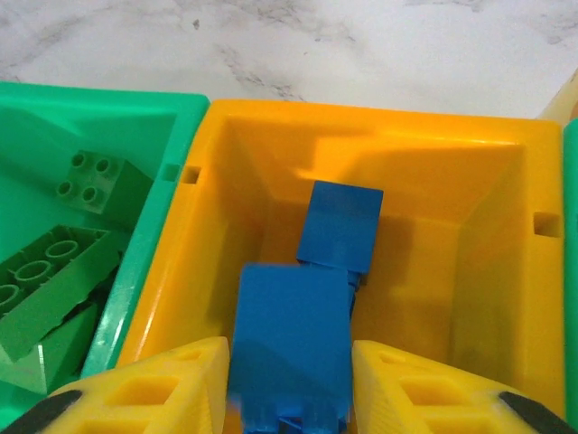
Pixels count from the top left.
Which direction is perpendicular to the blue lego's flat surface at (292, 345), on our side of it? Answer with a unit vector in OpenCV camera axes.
(-0.06, -0.63, -0.77)
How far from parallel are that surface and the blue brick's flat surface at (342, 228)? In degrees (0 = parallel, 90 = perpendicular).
20 degrees
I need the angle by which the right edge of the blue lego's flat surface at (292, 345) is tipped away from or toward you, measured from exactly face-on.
Toward me by 3 degrees
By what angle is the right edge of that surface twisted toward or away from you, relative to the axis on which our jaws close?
Toward me by 3 degrees
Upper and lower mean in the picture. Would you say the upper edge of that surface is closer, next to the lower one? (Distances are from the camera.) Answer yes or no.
No
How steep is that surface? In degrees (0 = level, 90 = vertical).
20 degrees
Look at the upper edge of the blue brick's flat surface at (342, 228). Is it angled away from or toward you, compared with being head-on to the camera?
Away from me
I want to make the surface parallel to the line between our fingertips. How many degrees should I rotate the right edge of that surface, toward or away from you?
Turn it away from me by 8 degrees
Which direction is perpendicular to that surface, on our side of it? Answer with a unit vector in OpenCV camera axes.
(-0.16, -0.35, -0.93)
